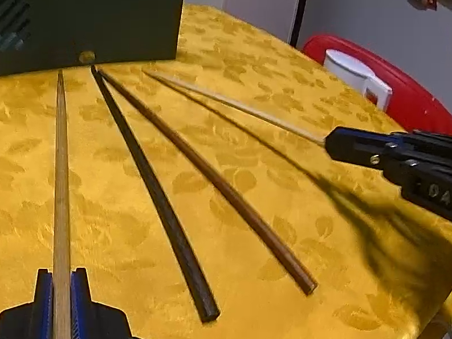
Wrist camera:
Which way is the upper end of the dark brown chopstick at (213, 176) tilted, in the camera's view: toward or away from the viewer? away
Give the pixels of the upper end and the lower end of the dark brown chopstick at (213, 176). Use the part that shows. (100, 72) and (313, 291)
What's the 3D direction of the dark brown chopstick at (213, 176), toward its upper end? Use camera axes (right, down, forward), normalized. x=-0.63, y=-0.59, z=0.50
